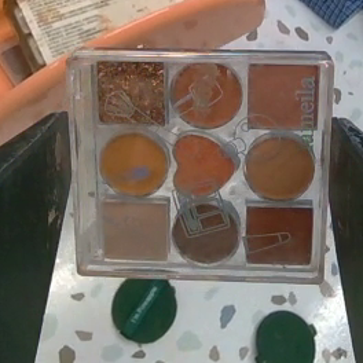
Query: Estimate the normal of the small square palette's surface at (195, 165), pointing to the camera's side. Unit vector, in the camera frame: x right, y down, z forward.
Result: [-0.15, 0.39, -0.91]
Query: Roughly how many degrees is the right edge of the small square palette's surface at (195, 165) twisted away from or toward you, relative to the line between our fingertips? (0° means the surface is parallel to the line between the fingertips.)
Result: Toward by 5 degrees
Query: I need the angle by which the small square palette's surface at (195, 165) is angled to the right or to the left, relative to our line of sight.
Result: Left by 8 degrees
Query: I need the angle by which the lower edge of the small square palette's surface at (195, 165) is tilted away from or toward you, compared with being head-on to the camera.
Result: Away by 21 degrees
